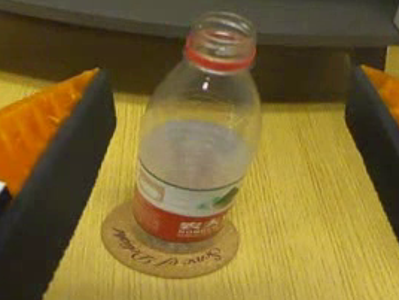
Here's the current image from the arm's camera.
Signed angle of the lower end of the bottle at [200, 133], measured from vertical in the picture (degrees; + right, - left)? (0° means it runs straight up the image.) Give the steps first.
Ends: lower [175, 249]; upper [225, 12]
Result: -12
